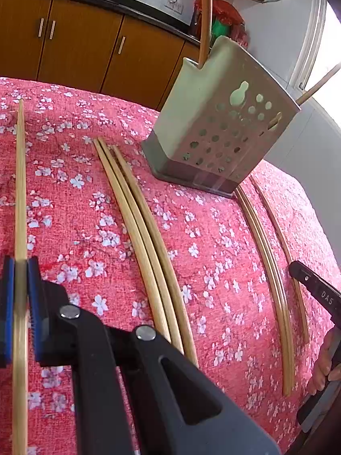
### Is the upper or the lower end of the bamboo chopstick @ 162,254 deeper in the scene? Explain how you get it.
Ends: upper 113,145; lower 193,368
Axis, lower to upper (right, down, forward): x=-0.40, y=-0.83, z=0.39
Result: upper

